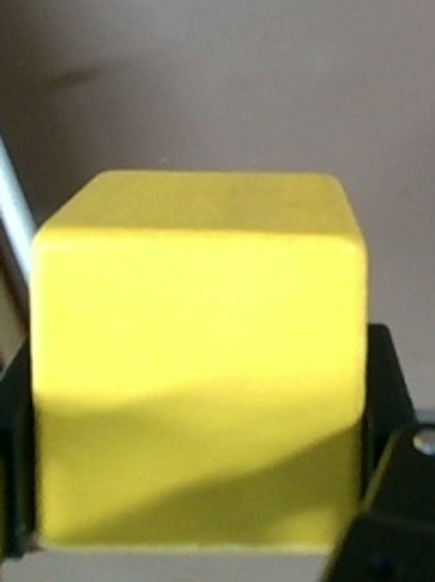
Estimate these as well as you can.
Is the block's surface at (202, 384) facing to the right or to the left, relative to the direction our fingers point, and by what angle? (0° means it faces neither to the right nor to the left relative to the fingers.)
0 degrees

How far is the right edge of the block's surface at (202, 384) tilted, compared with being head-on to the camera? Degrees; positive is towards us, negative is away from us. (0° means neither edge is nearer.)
4

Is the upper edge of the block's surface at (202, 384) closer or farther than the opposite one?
Closer

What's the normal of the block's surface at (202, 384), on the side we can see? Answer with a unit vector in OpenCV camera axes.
[-0.05, 0.25, -0.97]

